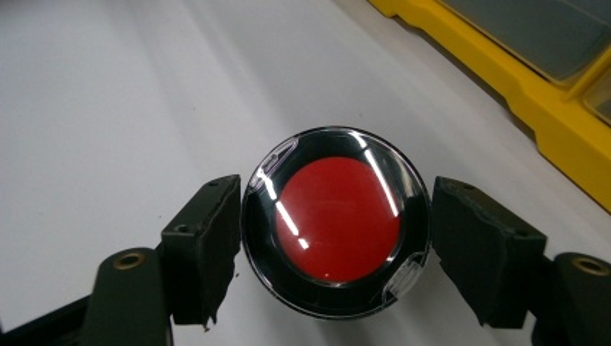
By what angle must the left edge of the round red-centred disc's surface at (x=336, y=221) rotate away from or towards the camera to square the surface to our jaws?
Turn it 2 deg towards the camera
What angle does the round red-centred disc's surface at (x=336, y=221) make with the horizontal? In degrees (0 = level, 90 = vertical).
16 deg
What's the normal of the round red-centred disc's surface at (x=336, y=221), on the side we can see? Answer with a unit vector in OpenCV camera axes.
(-0.03, -0.24, -0.97)
